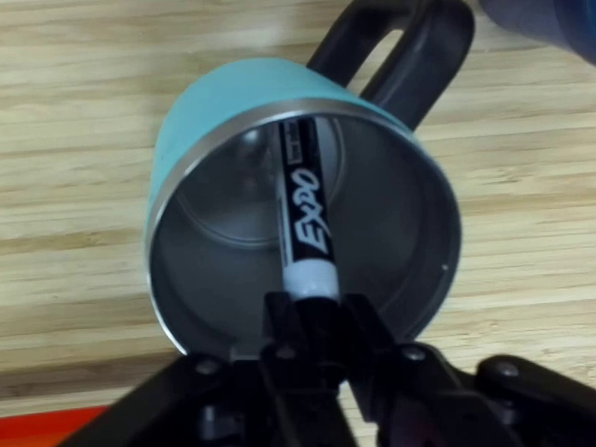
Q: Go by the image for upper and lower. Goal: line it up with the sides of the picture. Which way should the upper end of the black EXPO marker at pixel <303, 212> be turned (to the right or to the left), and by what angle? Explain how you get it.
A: Ends: upper <295, 119>; lower <312, 302>
Result: turn it 5° to the right
